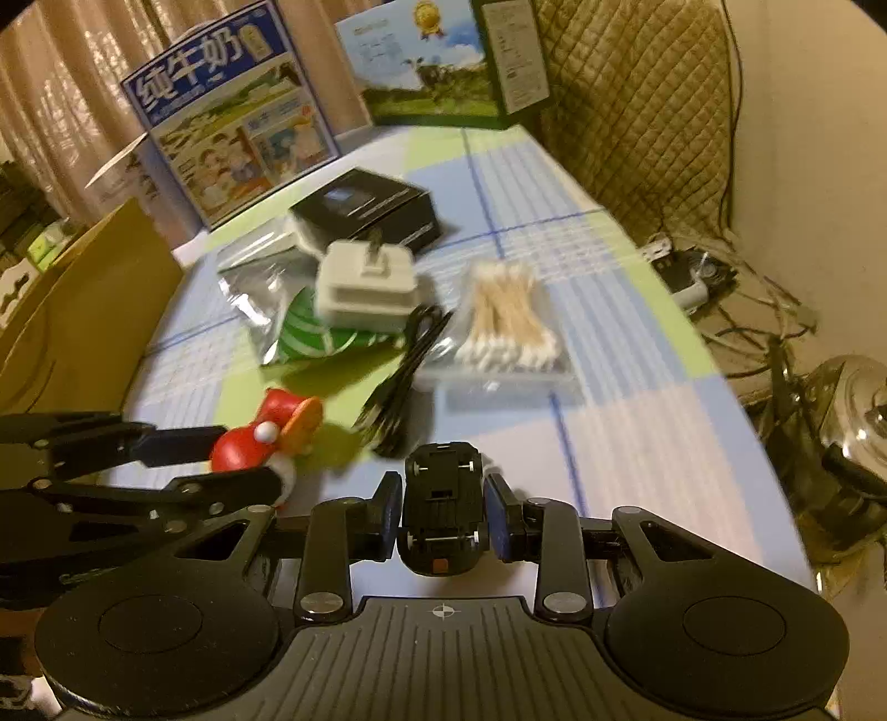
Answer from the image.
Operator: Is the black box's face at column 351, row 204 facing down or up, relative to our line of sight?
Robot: Up
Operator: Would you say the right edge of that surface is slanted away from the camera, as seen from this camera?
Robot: Nope
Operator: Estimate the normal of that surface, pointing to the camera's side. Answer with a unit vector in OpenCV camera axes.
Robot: x=-0.27, y=-0.61, z=-0.74
